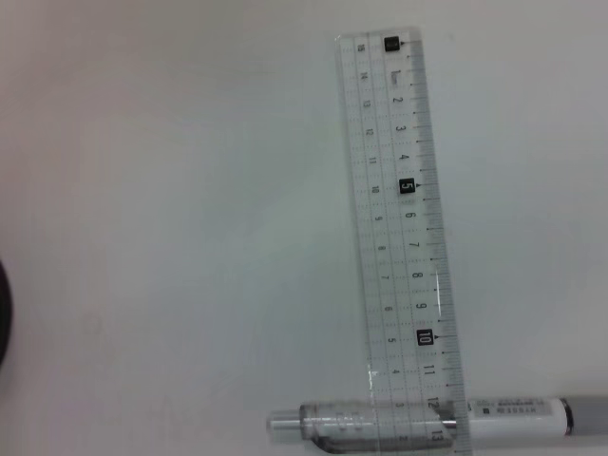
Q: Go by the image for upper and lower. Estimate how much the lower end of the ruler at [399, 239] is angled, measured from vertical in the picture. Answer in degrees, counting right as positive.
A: 6
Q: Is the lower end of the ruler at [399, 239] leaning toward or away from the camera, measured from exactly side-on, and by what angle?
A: 4° toward
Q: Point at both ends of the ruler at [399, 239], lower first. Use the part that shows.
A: [423, 455] and [377, 30]
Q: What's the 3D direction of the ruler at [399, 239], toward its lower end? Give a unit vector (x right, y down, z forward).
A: [0.09, 0.99, -0.10]
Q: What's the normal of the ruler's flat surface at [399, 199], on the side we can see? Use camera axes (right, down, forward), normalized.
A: [-0.02, -0.09, -1.00]
